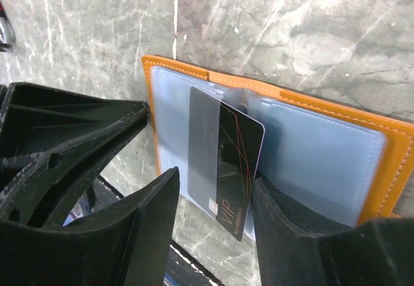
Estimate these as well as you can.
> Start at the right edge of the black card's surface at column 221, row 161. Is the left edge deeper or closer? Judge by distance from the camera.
deeper
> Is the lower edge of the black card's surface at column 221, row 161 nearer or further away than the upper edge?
further away
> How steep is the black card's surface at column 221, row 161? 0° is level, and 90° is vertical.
7°
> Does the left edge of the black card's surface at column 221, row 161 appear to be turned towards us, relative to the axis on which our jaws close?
no
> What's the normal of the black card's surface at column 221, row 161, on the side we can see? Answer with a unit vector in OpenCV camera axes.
x=-0.75, y=0.32, z=-0.59
